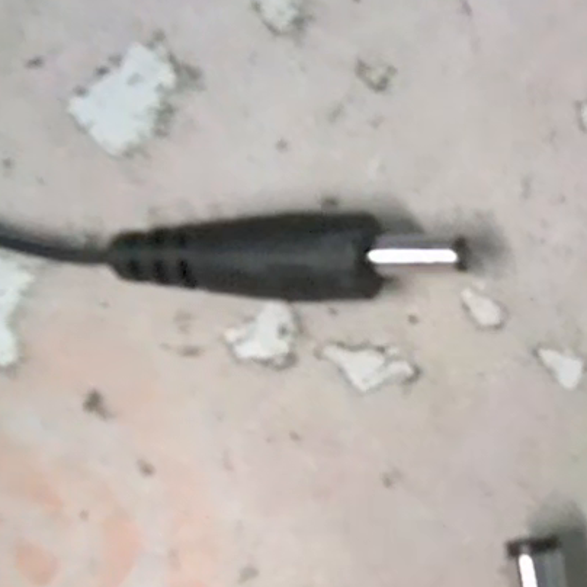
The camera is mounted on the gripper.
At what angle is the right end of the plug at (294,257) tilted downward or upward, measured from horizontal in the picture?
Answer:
Upward by 1 deg
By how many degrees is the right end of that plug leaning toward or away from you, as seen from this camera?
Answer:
Toward me by 23 deg
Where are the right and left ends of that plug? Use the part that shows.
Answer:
(464,254) and (106,259)
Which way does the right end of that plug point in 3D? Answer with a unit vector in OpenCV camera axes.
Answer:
x=0.92, y=-0.02, z=-0.38
